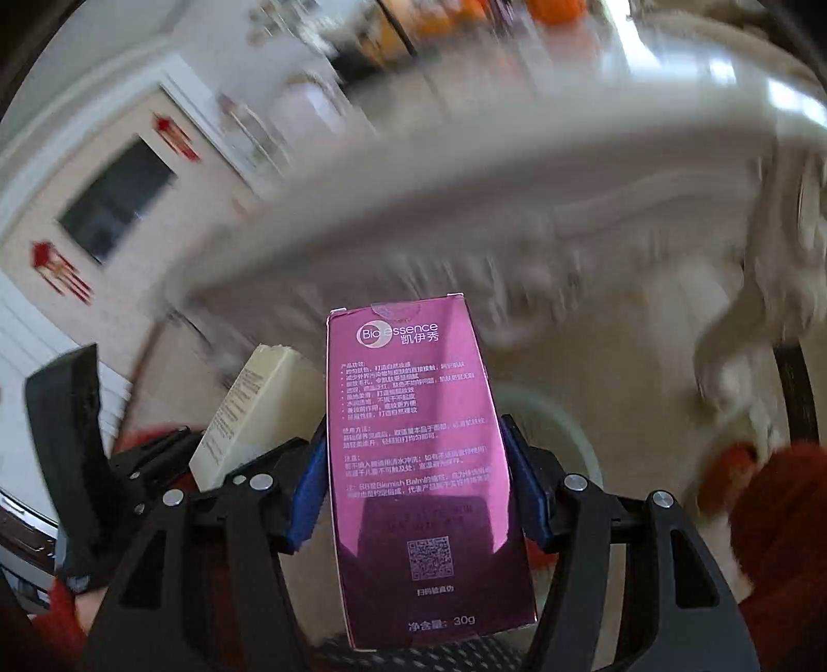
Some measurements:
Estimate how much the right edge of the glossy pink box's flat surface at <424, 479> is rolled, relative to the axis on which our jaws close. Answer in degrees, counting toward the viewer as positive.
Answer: 2
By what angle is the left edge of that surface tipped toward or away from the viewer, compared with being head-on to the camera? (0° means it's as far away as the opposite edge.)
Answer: away from the viewer by 1 degree
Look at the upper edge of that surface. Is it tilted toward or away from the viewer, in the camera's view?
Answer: away from the viewer
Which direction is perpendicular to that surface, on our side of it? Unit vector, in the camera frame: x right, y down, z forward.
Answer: (-0.04, -0.60, -0.80)
